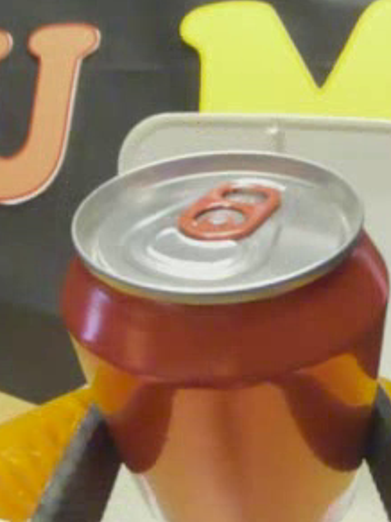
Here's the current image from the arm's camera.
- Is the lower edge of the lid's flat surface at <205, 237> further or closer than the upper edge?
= closer
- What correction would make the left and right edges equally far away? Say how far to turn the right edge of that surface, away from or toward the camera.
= turn it away from the camera by 7 degrees
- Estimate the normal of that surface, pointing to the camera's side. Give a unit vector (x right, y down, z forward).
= x=-0.09, y=-0.73, z=-0.67
